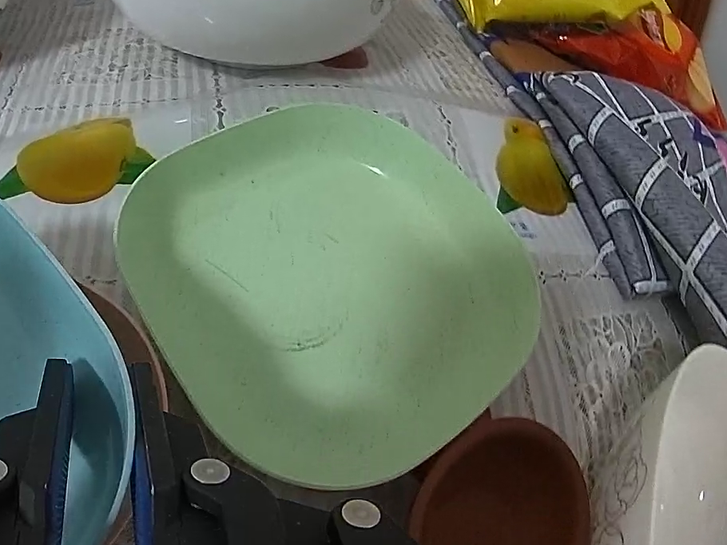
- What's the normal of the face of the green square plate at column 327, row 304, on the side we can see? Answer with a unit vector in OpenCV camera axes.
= [0.25, -0.56, -0.79]
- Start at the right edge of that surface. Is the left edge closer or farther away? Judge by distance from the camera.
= closer
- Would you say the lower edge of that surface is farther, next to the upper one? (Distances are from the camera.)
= no
